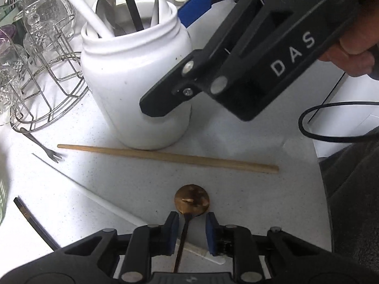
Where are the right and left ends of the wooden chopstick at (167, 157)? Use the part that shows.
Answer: (278, 170) and (57, 146)
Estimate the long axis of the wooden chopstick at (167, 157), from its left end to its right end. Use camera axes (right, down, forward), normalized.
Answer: (0.99, 0.11, -0.07)
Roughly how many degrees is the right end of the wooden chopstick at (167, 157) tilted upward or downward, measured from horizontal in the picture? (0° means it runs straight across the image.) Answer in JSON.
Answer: {"direction": "down", "degrees": 6}
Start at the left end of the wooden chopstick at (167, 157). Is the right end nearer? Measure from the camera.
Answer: yes
